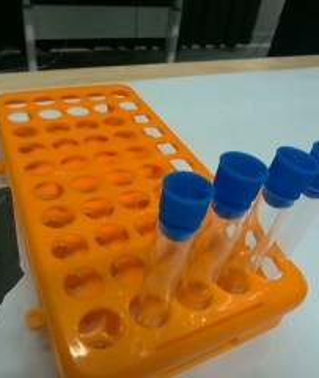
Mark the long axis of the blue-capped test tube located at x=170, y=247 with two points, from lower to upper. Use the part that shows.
x=147, y=327 and x=192, y=173
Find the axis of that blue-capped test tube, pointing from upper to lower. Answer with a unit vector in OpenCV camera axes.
[-0.15, 0.72, 0.68]
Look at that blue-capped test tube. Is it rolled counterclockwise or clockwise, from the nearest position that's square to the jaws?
clockwise
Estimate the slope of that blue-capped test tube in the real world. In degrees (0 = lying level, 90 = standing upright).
86°
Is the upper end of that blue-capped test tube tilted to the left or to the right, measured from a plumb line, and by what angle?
1° to the right
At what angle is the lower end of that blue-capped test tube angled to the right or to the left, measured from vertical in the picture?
16° to the left
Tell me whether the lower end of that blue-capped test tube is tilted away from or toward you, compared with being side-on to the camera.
away from me
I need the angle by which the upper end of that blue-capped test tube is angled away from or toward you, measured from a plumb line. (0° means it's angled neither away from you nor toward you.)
3° toward me
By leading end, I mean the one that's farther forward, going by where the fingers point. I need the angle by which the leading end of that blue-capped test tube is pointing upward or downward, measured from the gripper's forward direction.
64° downward
